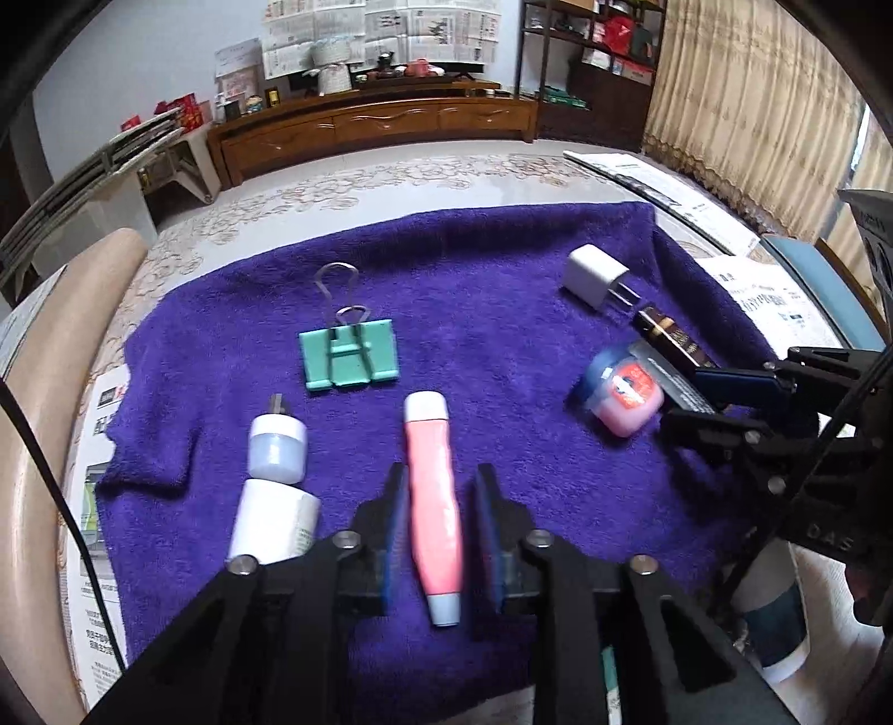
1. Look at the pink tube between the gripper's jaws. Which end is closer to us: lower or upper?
Lower.
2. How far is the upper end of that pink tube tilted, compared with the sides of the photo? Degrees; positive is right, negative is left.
-5
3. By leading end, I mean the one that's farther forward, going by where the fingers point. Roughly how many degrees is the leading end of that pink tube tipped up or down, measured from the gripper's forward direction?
43° up.
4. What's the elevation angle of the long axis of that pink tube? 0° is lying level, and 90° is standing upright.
3°.
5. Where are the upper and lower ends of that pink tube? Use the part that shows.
(424,391) and (446,626)
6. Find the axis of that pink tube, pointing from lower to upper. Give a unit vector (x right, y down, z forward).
(-0.10, -0.80, 0.58)
